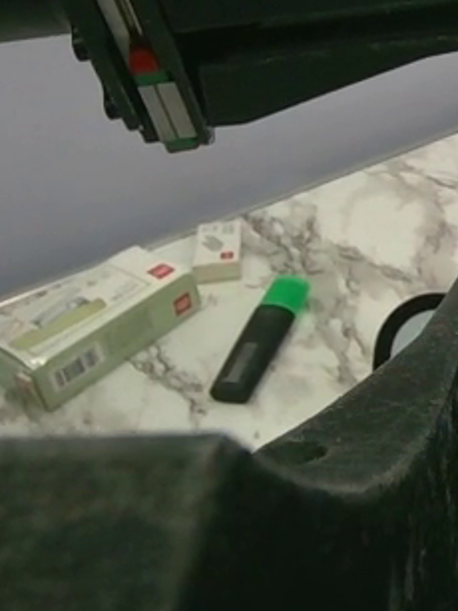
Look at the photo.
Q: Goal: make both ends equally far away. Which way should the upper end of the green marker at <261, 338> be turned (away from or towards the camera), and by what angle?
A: turn it towards the camera by 41 degrees
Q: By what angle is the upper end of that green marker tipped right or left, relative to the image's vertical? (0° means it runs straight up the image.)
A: right by 30 degrees
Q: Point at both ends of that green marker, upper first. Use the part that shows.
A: <297, 275> and <224, 403>
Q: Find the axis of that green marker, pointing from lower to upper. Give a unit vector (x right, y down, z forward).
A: x=0.38, y=-0.64, z=0.67
